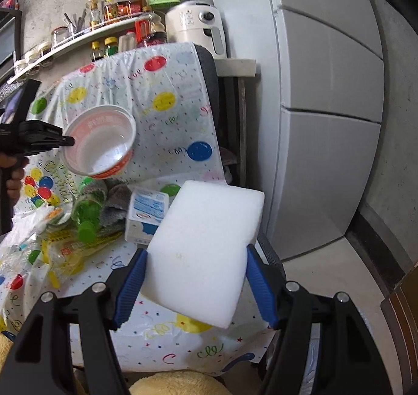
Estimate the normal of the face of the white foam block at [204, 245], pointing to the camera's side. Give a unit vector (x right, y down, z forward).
(-0.13, -0.61, -0.78)

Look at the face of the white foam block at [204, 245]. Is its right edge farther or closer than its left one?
closer

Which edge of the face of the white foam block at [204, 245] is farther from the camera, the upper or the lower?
the upper edge

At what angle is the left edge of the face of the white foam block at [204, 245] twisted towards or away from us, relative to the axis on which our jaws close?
away from us by 11 degrees

